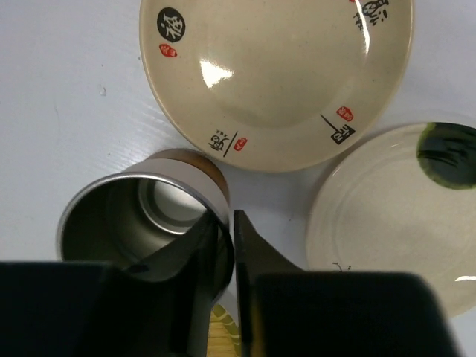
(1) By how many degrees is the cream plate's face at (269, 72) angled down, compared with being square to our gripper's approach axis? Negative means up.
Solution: -35
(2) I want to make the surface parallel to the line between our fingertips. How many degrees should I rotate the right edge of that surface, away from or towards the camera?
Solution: 0°
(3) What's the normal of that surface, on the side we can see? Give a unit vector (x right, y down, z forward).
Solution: [0.00, 0.26, -0.96]
